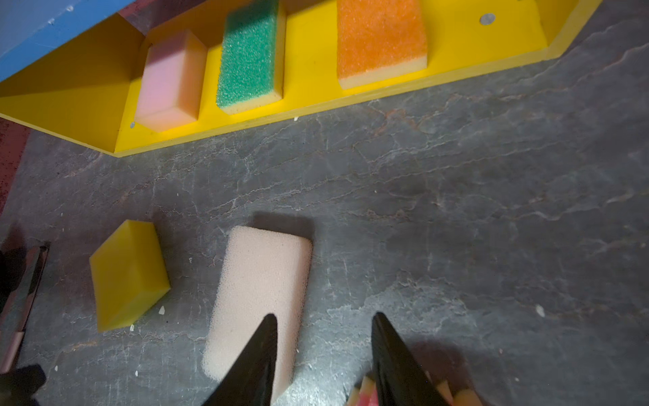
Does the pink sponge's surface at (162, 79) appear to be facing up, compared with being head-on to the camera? Yes
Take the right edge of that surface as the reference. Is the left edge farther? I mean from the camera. Yes
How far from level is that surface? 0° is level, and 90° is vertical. 1 degree
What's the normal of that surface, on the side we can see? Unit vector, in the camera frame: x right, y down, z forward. x=-0.34, y=-0.20, z=-0.92
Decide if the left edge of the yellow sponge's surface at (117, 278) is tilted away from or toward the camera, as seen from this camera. Away
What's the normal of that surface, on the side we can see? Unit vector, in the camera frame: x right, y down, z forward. x=-0.34, y=-0.21, z=-0.92
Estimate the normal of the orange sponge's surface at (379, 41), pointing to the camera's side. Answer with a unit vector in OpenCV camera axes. x=-0.35, y=-0.18, z=-0.92
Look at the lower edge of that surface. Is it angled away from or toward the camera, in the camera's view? Toward
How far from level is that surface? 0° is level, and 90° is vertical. 2 degrees
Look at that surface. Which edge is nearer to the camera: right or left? Right
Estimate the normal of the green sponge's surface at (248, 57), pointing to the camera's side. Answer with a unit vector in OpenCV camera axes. x=-0.35, y=-0.19, z=-0.92
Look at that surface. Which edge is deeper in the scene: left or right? Left
